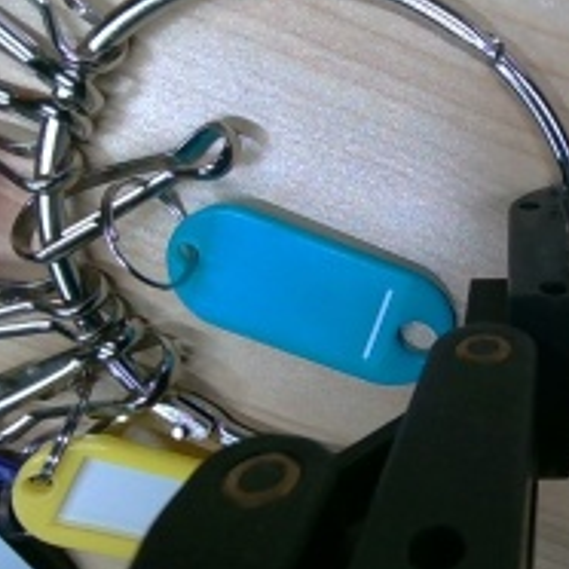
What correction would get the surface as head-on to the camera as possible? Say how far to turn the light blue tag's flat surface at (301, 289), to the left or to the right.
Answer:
turn it right by 22°
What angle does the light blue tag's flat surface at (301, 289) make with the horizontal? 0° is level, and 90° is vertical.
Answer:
3°
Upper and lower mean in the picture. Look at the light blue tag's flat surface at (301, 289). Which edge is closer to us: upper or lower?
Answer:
upper
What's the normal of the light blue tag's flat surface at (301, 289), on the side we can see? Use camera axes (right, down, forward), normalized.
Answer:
x=-0.38, y=0.34, z=-0.86
